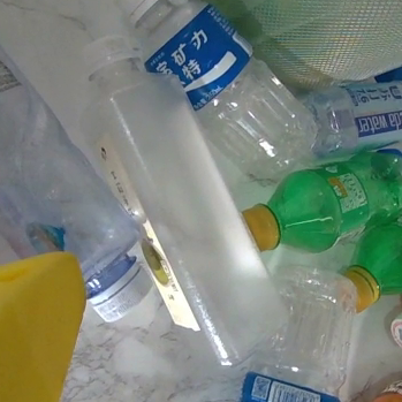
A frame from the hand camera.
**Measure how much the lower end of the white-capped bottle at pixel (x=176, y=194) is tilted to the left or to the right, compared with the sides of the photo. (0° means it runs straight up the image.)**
Right by 24 degrees

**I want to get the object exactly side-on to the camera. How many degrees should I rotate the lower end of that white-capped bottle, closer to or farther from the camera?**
Turn it closer to the camera by 1 degree

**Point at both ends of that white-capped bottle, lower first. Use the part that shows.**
(x=249, y=355) and (x=106, y=37)

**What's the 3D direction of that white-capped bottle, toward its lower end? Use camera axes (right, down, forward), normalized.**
[0.42, 0.91, 0.04]

